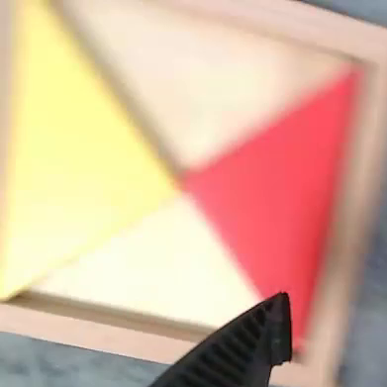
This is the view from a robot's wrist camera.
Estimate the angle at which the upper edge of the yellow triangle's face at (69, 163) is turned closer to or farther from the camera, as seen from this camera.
2 degrees closer

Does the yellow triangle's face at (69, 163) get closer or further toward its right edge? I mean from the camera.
closer

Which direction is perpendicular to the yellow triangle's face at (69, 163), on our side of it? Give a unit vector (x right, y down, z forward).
(-0.20, 0.08, -0.98)

